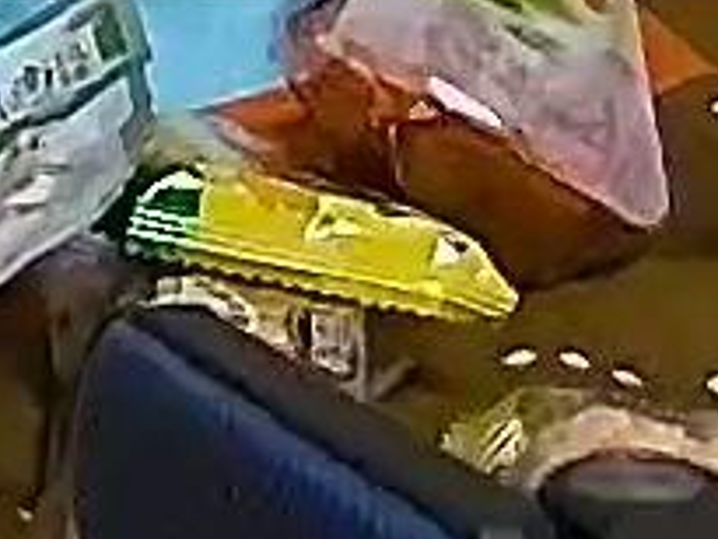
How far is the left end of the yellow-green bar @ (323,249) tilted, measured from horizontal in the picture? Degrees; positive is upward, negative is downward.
12
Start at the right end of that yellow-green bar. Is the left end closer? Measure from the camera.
Yes.
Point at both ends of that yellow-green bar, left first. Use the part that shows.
(125,205) and (521,291)
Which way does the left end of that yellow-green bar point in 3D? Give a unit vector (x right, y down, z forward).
x=-0.93, y=-0.21, z=-0.30
